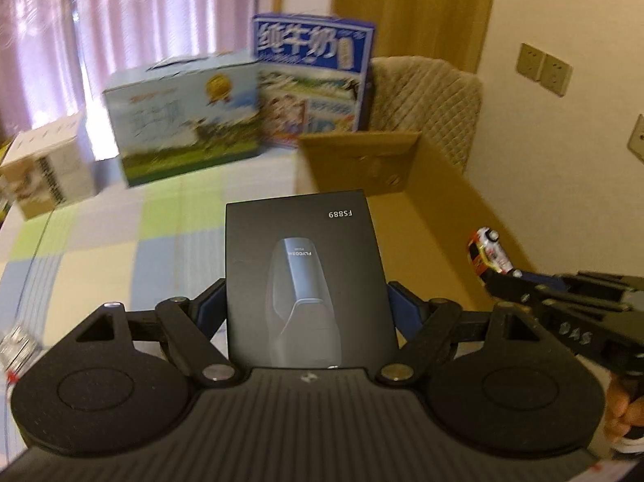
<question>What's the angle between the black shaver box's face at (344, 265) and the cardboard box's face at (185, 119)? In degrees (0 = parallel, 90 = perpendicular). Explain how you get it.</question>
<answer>Normal (right, down, forward): x=0.03, y=-0.43, z=-0.90
Other normal: x=0.47, y=0.69, z=-0.56
Result: 77 degrees</answer>
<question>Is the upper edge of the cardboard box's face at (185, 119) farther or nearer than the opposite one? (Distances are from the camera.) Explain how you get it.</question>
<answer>Normal (right, down, forward): x=0.47, y=0.69, z=-0.56
Result: Nearer</answer>
